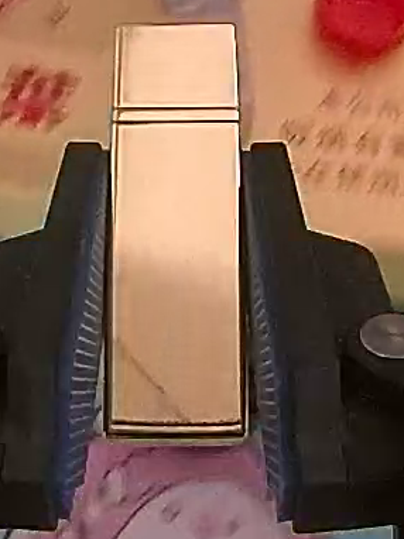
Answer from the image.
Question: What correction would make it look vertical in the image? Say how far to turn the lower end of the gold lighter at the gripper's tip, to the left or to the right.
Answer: turn it 2 deg left

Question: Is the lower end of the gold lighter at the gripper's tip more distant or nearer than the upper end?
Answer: nearer

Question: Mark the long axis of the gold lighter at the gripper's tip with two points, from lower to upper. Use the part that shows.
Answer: column 181, row 442 and column 166, row 24

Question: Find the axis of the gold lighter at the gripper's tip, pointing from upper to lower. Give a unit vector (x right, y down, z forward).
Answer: x=0.05, y=0.95, z=-0.30

